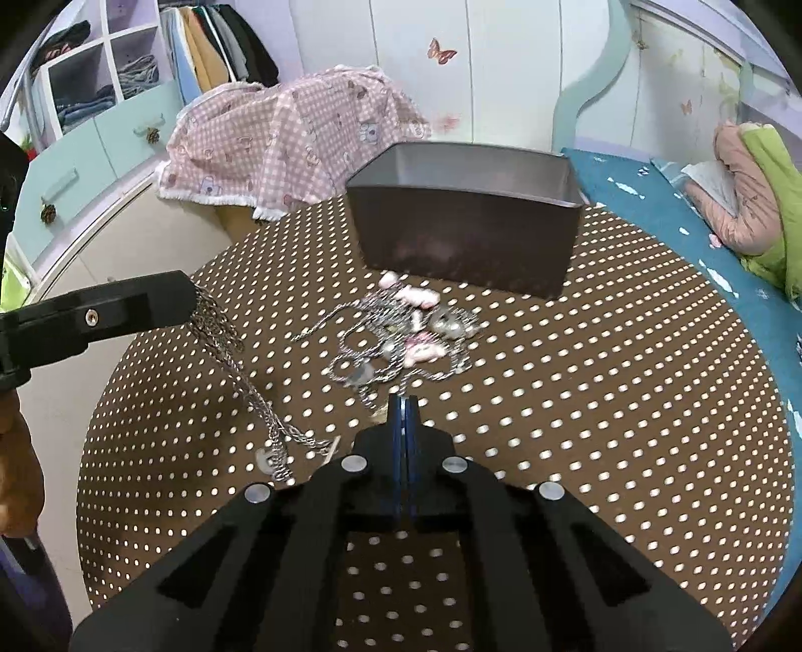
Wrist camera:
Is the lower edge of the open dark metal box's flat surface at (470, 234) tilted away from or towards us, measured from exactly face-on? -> Away
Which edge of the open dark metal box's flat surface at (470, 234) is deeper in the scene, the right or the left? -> Left
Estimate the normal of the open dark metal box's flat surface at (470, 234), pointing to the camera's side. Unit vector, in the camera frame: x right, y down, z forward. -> [-0.35, 0.74, -0.57]
